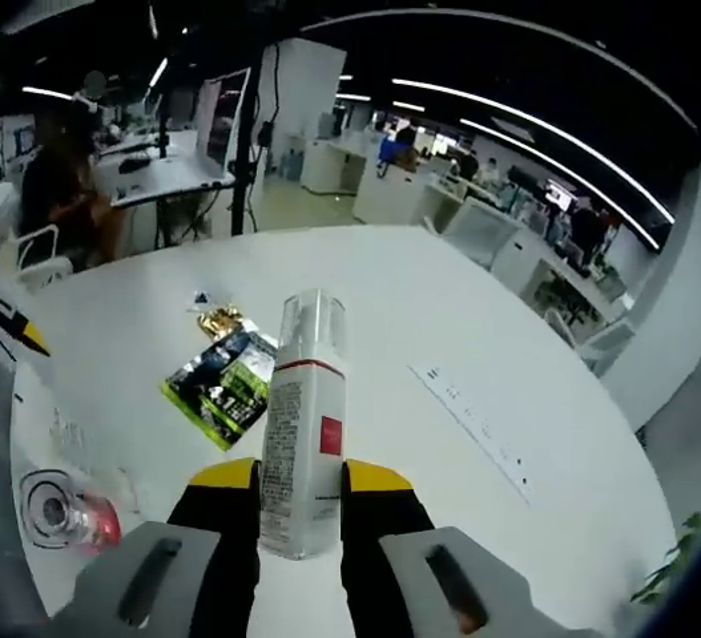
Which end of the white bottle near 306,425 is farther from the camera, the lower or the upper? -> the upper end
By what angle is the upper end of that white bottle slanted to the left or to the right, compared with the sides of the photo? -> 5 degrees to the right
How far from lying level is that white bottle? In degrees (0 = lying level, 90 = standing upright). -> 16 degrees
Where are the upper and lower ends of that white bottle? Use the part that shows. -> 316,288 and 294,560
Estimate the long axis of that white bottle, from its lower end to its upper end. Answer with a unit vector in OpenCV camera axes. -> x=0.00, y=-0.83, z=0.55
